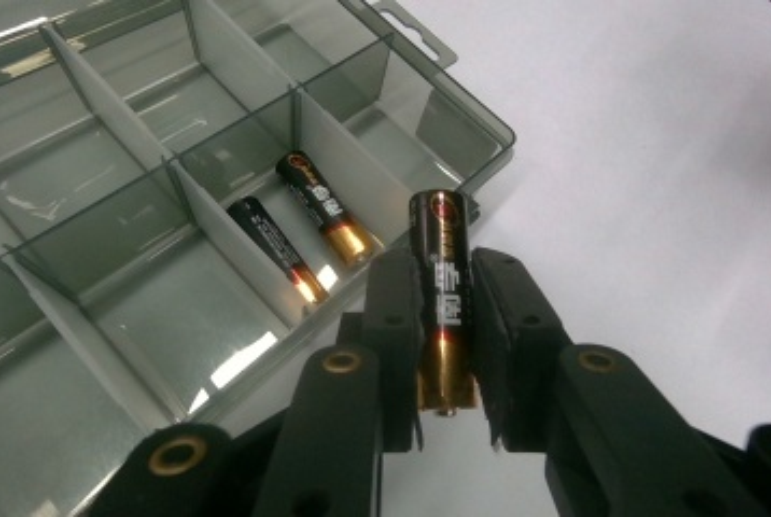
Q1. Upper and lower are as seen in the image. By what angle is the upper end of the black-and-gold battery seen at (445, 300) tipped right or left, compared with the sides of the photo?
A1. left by 3 deg

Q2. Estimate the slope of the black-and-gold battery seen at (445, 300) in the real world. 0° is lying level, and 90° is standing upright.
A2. 15 deg

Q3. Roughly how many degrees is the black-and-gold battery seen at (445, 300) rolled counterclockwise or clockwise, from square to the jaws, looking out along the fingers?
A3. counterclockwise by 2 deg

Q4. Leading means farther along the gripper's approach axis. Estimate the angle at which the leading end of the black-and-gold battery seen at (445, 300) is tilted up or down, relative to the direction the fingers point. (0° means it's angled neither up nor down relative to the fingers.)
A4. up by 65 deg

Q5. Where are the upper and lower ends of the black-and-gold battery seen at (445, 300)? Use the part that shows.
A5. (439, 190) and (450, 414)

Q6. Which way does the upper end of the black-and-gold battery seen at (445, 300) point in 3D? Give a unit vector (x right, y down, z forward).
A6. (-0.04, -0.99, 0.13)

